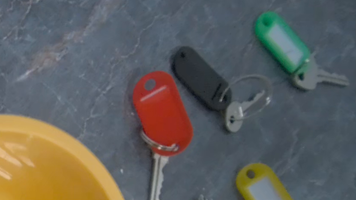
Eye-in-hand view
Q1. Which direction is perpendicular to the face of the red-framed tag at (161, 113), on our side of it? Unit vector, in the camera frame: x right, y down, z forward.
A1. [0.17, -0.28, -0.94]

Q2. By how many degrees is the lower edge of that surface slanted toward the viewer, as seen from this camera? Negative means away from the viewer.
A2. 15

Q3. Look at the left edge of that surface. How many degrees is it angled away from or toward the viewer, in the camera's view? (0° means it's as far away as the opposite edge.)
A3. toward by 8°

